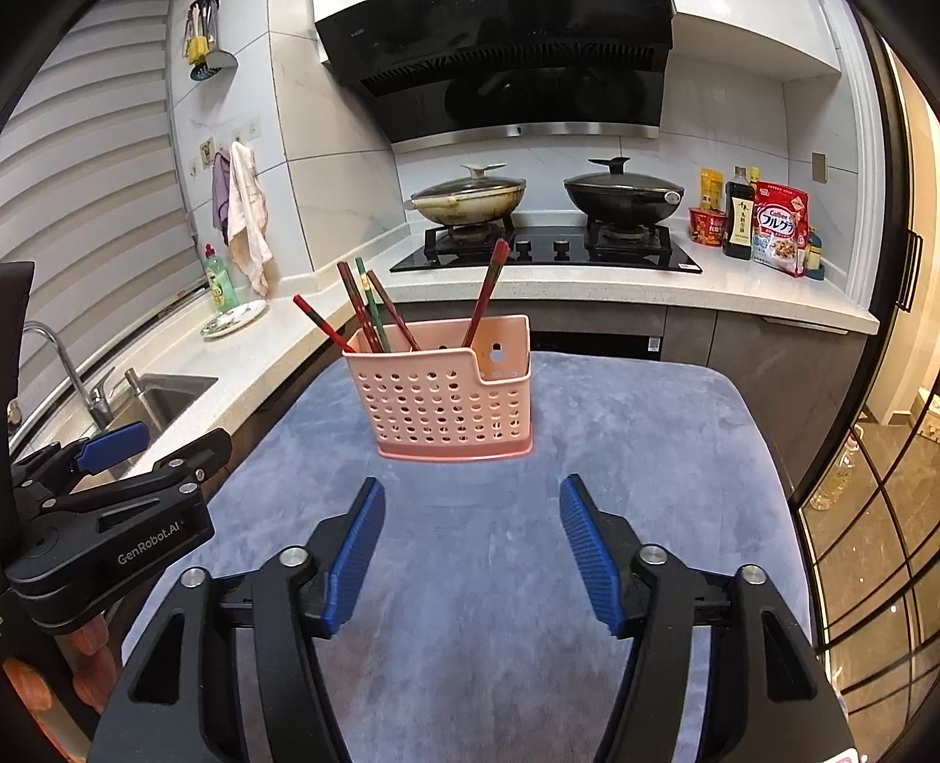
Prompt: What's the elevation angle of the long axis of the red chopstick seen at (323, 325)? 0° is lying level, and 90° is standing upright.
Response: 65°

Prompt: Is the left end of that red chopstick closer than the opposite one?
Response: yes

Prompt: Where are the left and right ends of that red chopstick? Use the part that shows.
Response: (294, 296) and (353, 354)

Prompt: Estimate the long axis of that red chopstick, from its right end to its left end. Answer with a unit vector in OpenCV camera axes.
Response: [-0.48, -0.58, -0.66]

